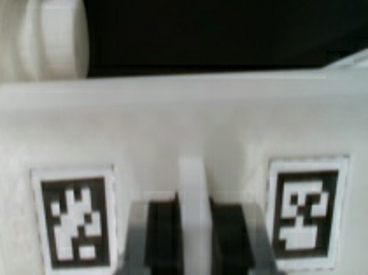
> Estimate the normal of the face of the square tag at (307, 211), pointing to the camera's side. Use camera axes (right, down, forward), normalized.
(0.06, 0.41, -0.91)
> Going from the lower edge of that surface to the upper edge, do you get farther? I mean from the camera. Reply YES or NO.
NO
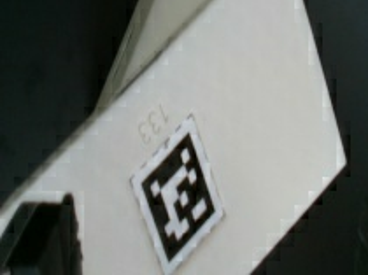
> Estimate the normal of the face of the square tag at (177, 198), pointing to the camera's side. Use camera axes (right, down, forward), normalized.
(0.12, 0.24, -0.96)
